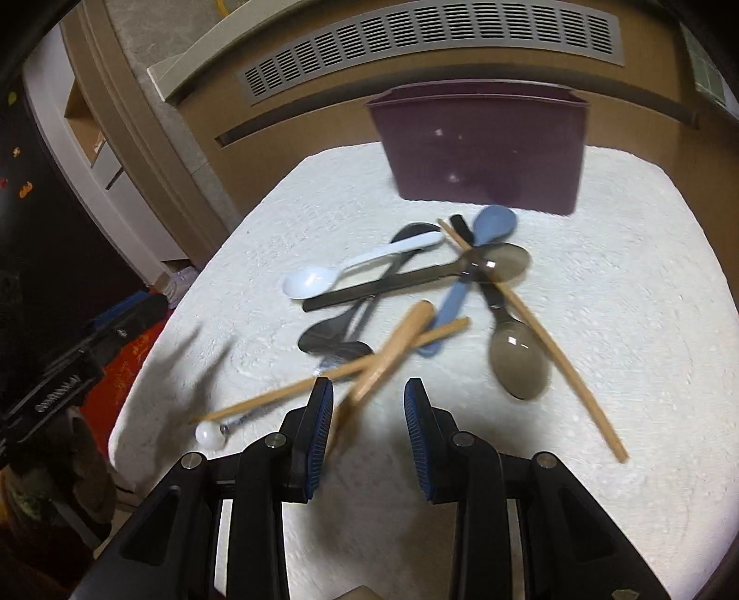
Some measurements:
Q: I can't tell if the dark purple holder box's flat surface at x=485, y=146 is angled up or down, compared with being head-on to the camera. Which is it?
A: Down.
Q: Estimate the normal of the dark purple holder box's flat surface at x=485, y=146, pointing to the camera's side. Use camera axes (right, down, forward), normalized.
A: x=-0.41, y=0.78, z=-0.47
